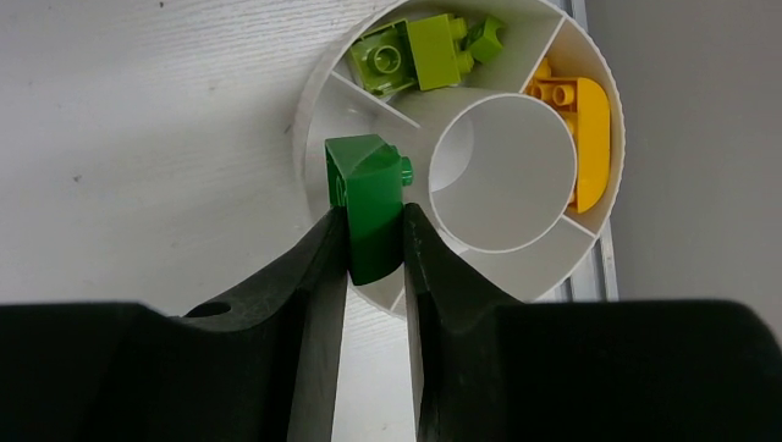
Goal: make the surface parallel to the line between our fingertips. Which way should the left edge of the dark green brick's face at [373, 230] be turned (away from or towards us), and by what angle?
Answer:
Turn it 19° away from us.
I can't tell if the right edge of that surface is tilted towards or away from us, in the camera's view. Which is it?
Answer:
Away.
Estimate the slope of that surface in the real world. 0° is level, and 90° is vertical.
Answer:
5°.
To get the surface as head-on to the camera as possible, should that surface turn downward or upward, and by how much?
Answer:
Turn it 22° up.
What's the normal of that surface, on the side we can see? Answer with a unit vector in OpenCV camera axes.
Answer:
[0.32, 0.35, -0.88]
